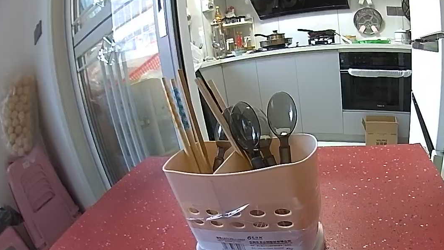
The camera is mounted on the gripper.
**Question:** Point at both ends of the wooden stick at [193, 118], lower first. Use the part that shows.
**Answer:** [209, 168] and [180, 68]

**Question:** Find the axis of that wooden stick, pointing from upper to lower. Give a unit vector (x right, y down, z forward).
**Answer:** x=0.31, y=0.90, z=-0.31

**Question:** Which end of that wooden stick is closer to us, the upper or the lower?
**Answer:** Lower.

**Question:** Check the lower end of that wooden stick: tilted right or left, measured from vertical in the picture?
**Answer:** Right.

